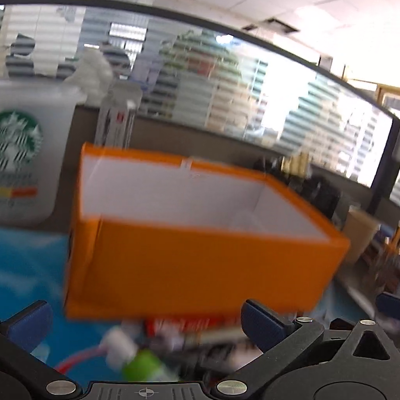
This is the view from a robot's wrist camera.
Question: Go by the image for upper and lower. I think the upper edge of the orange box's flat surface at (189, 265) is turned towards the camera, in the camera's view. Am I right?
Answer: yes

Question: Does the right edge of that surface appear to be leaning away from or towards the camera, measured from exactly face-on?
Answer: away from the camera

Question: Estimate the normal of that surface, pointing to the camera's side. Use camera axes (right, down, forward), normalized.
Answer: (0.34, 0.42, -0.84)

